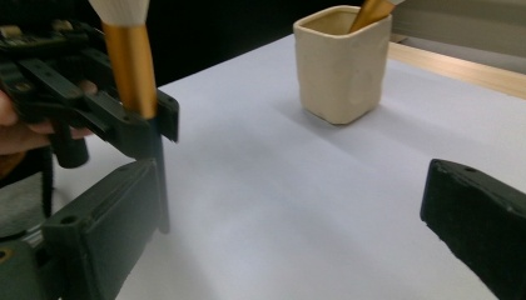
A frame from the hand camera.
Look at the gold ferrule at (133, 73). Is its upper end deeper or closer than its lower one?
closer
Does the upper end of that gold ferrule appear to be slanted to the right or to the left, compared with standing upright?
right
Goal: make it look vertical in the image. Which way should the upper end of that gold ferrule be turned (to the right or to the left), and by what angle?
turn it 12 deg right
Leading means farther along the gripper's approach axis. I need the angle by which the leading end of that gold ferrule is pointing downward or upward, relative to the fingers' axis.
69 deg down
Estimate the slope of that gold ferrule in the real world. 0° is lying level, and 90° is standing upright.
75 deg
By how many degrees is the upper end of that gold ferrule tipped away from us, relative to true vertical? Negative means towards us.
-5
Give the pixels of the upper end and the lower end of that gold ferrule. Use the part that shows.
(122, 22) and (142, 119)
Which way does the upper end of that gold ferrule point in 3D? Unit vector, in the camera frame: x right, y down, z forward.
[0.09, -0.78, -0.62]
